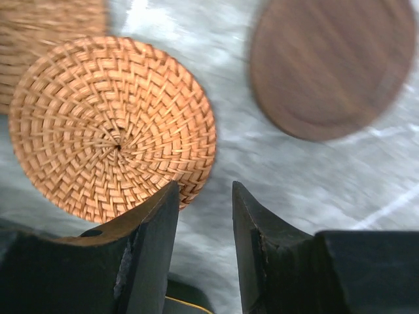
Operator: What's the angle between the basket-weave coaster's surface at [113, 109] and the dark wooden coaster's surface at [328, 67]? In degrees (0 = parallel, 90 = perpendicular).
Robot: 4°
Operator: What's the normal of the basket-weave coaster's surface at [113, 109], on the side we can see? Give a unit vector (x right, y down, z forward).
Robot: (0.09, 0.26, -0.96)
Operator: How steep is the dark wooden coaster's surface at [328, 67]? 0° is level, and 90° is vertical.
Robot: 1°
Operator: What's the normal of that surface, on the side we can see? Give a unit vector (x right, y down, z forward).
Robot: (0.04, 0.29, -0.96)
